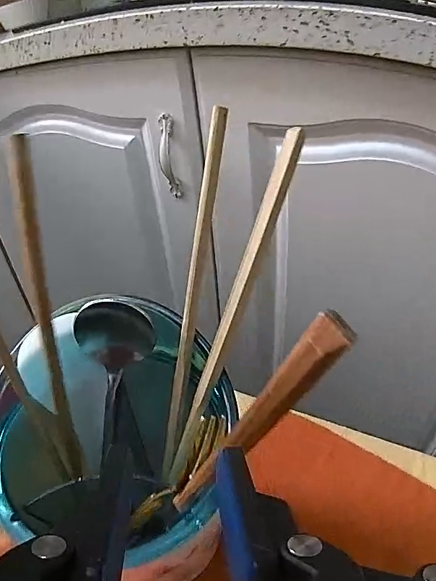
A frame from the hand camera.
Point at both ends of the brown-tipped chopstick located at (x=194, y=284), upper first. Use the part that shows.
(x=220, y=105) and (x=166, y=464)
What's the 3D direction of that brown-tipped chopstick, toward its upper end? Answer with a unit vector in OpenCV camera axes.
[0.16, -0.92, -0.36]
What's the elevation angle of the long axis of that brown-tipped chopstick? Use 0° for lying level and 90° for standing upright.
66°
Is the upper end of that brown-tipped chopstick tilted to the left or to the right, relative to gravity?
right
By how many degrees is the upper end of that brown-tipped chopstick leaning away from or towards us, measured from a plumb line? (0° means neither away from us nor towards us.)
away by 17°
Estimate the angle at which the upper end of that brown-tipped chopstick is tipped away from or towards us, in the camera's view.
towards by 25°
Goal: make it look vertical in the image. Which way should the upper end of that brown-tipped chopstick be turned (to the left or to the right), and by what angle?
turn it left by 9°
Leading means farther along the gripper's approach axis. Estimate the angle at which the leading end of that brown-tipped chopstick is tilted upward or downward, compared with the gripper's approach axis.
down by 75°
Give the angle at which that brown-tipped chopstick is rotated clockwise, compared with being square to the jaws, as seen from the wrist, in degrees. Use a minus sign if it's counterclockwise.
7
